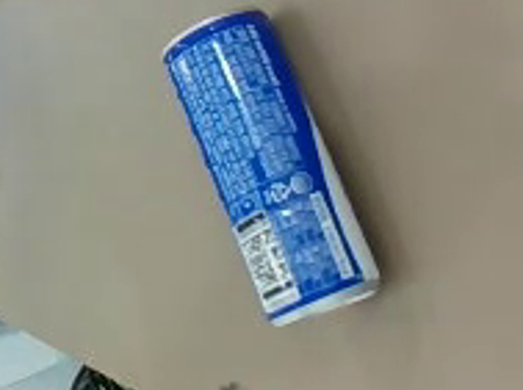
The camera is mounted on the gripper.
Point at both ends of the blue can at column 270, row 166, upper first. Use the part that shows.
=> column 209, row 19 and column 326, row 315
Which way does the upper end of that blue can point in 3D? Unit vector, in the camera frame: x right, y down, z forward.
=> [-0.36, -0.92, 0.16]
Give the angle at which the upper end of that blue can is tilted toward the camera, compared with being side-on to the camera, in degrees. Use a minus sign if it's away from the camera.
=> -11
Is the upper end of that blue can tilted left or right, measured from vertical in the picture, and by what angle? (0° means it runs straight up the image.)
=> 22 degrees left
